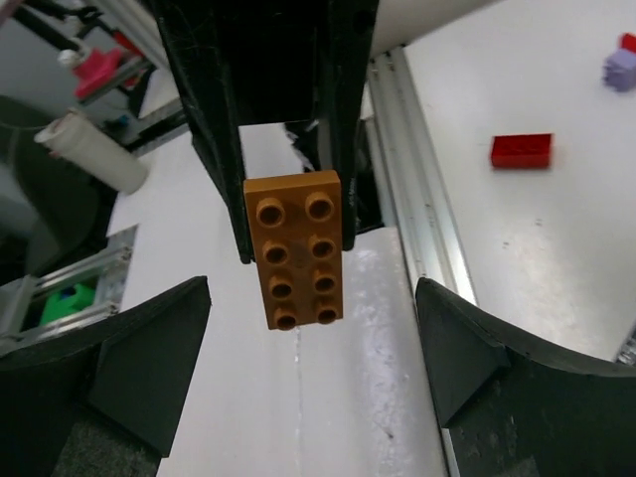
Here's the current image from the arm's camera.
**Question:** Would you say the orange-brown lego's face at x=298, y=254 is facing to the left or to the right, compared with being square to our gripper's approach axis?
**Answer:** right

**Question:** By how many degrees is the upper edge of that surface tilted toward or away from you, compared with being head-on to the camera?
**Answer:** 32 deg toward

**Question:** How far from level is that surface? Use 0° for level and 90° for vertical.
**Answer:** 69 deg

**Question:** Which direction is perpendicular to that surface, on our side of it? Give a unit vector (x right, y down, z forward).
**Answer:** [0.13, 0.50, -0.86]

